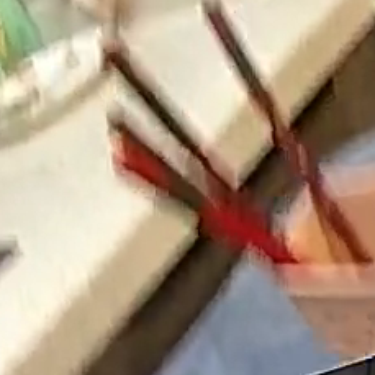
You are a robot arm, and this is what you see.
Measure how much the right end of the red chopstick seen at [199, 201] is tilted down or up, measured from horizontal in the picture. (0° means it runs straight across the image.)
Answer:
33° down
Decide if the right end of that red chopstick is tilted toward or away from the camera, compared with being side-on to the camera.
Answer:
away
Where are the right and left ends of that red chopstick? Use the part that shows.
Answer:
[298, 263] and [102, 137]
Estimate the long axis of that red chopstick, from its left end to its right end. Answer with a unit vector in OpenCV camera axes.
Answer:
x=0.78, y=0.50, z=0.38
